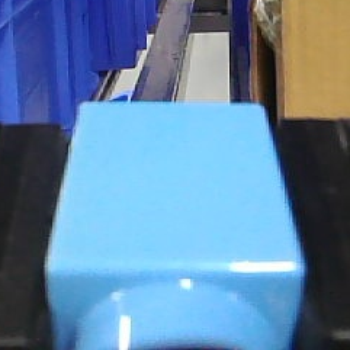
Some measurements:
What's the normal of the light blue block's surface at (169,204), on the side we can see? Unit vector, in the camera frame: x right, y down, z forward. (0.02, -0.79, -0.61)
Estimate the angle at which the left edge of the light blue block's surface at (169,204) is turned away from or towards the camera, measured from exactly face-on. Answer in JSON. {"direction": "towards", "degrees": 2}
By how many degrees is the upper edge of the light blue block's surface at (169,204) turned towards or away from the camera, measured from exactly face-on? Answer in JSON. {"direction": "away", "degrees": 50}
